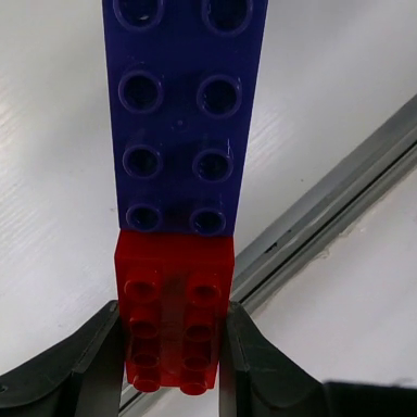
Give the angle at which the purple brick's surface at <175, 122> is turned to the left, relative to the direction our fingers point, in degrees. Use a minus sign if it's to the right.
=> -1
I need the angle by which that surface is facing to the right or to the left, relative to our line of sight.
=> 0 degrees
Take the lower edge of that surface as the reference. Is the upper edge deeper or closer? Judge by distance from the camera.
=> closer
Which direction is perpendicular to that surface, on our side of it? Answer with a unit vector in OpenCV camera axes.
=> [0.06, 0.52, -0.85]
